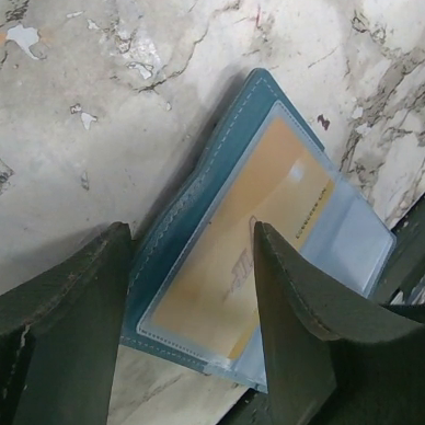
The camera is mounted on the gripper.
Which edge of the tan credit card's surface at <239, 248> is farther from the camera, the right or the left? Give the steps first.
Normal (right, down, forward): [0.63, 0.30, -0.71]
Result: the right edge
